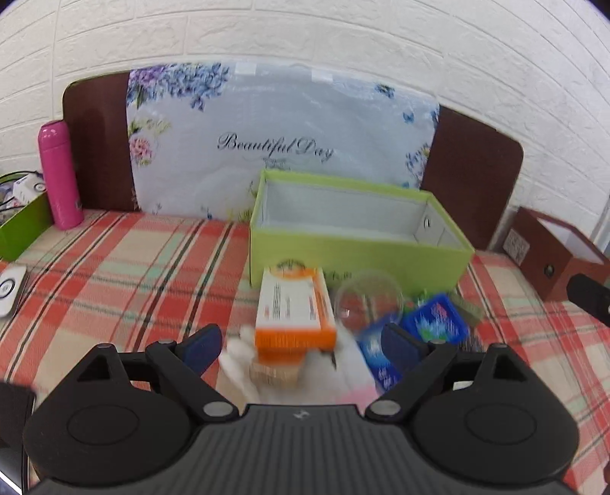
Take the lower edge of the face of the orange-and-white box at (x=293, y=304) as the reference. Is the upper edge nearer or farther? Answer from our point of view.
Farther.

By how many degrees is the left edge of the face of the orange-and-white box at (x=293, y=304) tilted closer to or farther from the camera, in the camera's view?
4 degrees closer.

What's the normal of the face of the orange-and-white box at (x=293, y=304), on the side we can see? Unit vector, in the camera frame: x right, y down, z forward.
[0.06, -0.93, -0.37]

